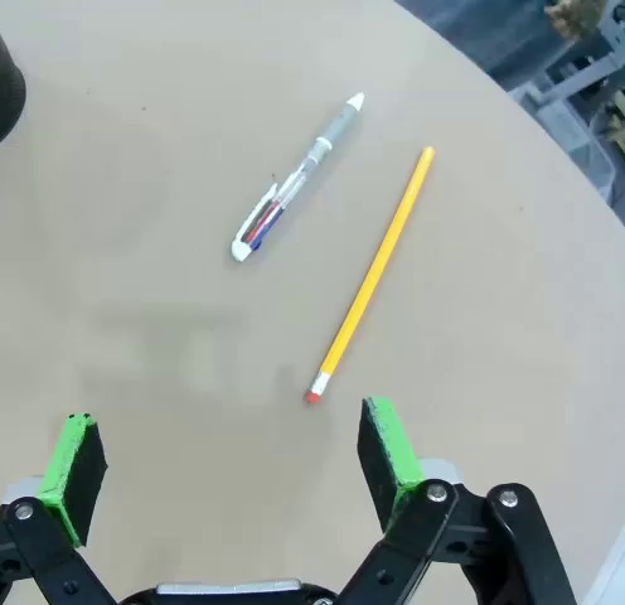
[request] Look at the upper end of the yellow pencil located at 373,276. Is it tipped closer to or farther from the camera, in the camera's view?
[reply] farther from the camera
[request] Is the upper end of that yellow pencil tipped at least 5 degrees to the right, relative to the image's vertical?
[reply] yep
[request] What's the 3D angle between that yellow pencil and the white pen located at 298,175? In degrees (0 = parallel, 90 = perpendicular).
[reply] 9 degrees
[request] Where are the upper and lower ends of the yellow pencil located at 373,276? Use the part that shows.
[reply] 430,146 and 309,402
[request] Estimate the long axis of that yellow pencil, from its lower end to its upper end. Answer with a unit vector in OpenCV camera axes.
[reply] x=0.45, y=-0.85, z=0.27
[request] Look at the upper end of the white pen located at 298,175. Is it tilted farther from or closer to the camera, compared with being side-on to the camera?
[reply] farther from the camera
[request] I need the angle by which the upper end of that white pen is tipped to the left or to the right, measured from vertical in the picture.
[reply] to the right by 40 degrees
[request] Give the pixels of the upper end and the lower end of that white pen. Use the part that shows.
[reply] 365,96 and 232,256
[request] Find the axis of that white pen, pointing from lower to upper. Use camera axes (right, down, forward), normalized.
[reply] x=0.58, y=-0.77, z=0.25
